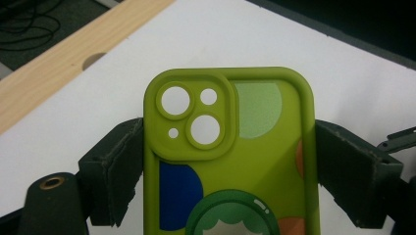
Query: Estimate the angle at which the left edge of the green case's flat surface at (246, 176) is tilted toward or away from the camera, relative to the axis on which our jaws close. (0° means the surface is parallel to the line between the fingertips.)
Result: 1° away from the camera.
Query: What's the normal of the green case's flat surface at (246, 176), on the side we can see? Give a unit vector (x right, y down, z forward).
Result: [-0.01, -0.11, -0.99]
